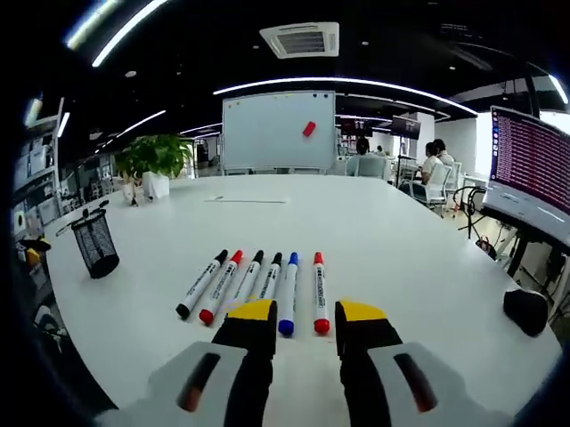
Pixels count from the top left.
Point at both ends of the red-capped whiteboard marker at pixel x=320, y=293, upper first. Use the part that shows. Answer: x=318, y=252 and x=321, y=334
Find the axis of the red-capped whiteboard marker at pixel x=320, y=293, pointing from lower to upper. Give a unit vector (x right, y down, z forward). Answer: [0.13, -0.33, 0.94]
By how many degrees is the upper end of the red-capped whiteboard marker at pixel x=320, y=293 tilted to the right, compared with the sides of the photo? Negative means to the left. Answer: -2
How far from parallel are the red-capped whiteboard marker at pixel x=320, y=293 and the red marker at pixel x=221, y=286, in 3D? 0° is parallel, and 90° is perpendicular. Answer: 3°
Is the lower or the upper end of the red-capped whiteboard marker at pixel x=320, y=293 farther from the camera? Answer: the upper end
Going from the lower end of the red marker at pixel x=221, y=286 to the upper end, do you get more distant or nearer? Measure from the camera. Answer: more distant
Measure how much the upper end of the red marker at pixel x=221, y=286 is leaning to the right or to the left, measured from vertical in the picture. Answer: to the right by 27°
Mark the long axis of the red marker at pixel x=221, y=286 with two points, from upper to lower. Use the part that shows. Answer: x=240, y=250 and x=203, y=322
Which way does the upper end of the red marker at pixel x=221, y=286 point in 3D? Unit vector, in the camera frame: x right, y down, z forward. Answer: [0.08, -0.33, 0.94]
